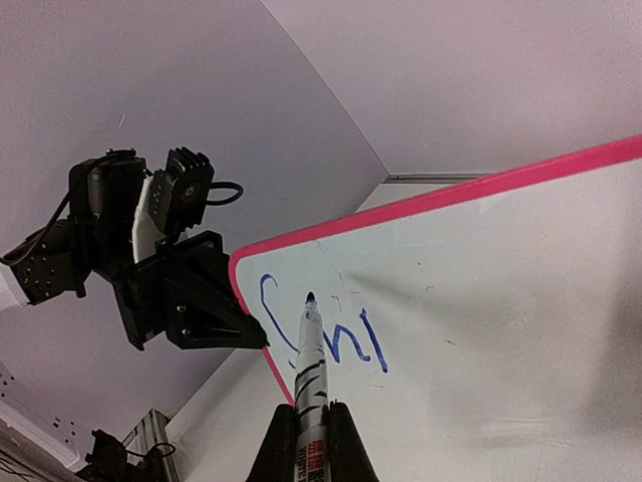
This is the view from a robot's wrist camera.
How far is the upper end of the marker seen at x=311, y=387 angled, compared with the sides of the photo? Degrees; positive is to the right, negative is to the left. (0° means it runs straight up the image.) 1
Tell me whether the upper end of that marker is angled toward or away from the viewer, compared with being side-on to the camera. away
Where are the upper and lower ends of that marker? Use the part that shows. x=312, y=292 and x=310, y=481
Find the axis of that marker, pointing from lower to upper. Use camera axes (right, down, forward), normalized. x=-0.02, y=-0.41, z=0.91
